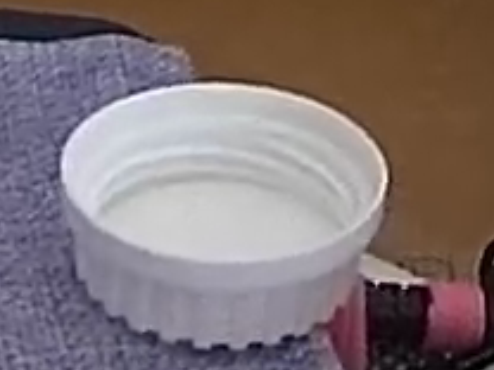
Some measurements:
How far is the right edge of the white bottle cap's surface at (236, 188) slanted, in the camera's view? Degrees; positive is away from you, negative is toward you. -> 4
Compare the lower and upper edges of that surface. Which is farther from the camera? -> The upper edge
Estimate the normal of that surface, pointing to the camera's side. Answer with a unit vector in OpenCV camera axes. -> (0.05, -0.75, -0.66)
